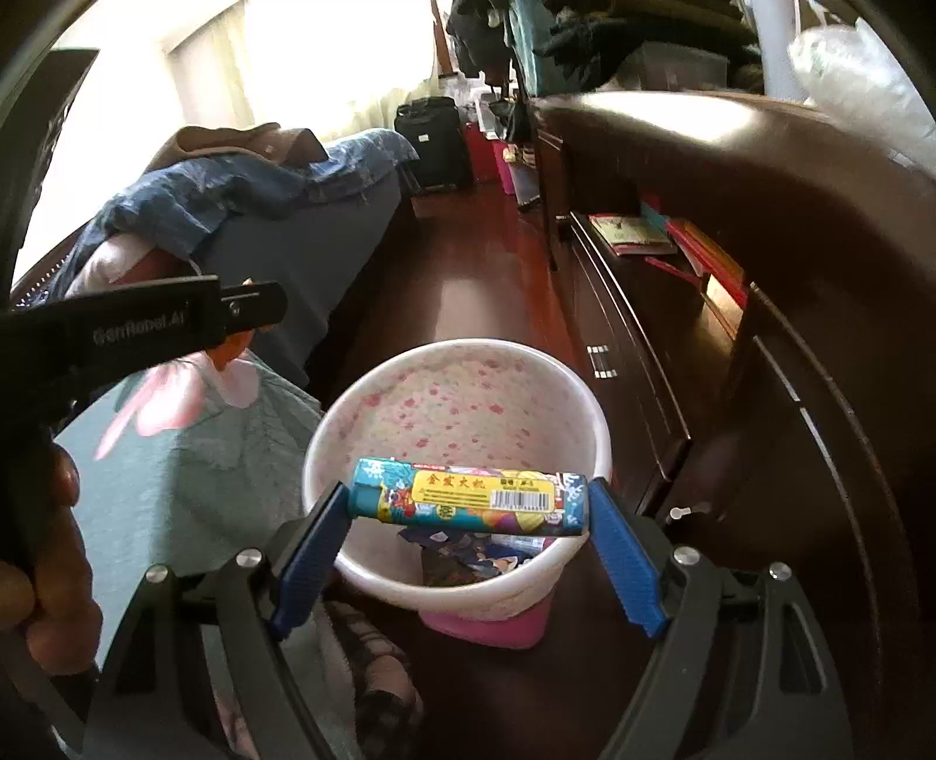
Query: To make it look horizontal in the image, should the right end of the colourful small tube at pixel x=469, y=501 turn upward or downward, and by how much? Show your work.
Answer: Ends: right x=589, y=508; left x=349, y=486
Result: Turn it up by 5 degrees
